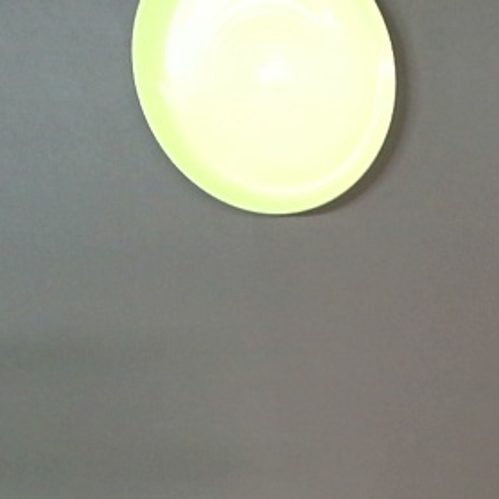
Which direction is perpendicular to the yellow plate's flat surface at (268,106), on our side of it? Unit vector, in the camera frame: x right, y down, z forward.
(-0.30, 0.12, -0.95)
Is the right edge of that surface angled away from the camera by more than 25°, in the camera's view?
no
